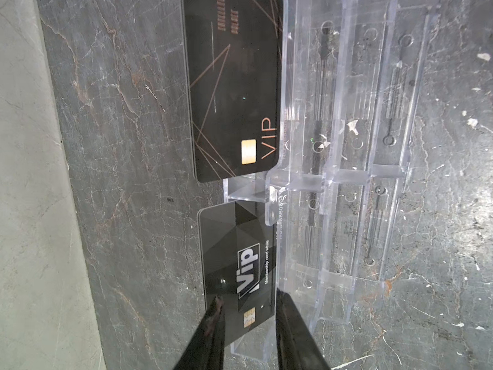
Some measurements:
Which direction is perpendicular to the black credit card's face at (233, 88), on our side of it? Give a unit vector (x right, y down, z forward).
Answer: [0.50, 0.25, -0.83]
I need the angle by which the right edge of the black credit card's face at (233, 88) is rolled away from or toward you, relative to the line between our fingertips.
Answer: 30 degrees away
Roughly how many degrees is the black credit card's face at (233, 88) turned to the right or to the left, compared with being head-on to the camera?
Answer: 27 degrees right
